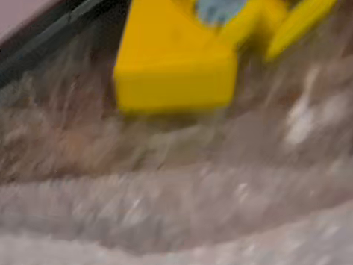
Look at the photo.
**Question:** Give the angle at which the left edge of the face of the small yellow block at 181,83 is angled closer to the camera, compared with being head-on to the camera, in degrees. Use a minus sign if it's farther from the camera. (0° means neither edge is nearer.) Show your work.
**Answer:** Normal (right, down, forward): x=-0.05, y=0.80, z=-0.60
Result: -4

